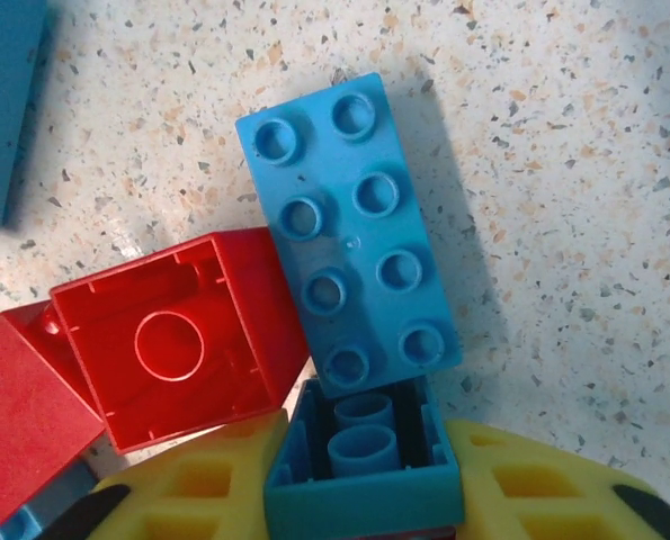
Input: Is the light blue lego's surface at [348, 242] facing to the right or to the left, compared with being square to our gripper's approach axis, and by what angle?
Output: 3° to the left.
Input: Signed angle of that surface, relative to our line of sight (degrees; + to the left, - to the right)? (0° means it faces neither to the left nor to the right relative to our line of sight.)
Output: 5
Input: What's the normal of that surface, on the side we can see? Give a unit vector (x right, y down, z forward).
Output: x=-0.12, y=0.10, z=-0.99
